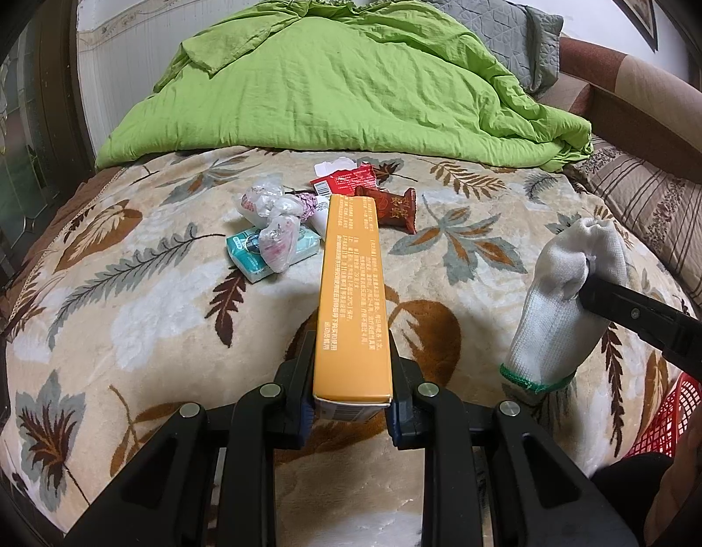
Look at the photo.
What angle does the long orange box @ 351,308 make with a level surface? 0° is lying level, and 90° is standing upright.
6°

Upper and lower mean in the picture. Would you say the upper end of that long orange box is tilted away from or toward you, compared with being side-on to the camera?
Away

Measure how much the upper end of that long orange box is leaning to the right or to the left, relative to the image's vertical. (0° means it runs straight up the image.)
0°

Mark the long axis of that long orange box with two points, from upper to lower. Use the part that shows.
350,194 and 352,421

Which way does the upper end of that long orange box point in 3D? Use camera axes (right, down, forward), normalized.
x=-0.01, y=-0.78, z=0.63

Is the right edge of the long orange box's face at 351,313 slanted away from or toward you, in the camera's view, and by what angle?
9° away

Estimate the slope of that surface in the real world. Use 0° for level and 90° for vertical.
7°

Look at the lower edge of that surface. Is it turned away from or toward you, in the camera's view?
Toward

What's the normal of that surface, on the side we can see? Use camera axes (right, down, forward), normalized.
x=0.14, y=-0.62, z=-0.77

